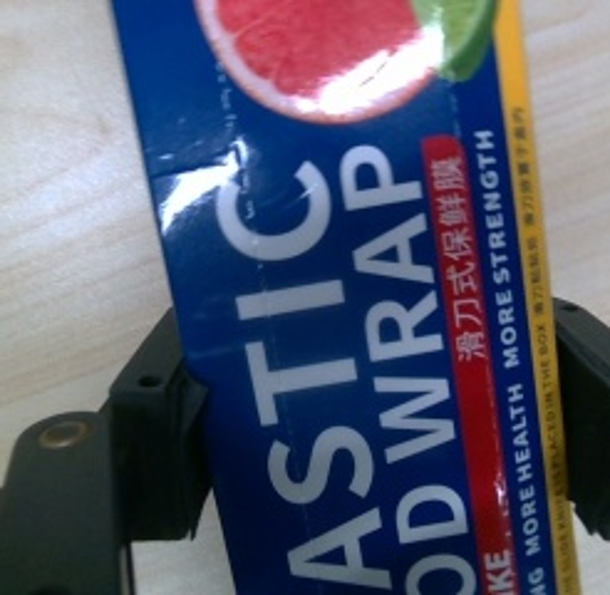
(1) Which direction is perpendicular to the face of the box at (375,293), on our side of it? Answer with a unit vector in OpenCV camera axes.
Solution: [0.04, 0.12, -0.99]
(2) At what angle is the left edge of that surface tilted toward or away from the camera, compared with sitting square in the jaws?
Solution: 4° toward the camera
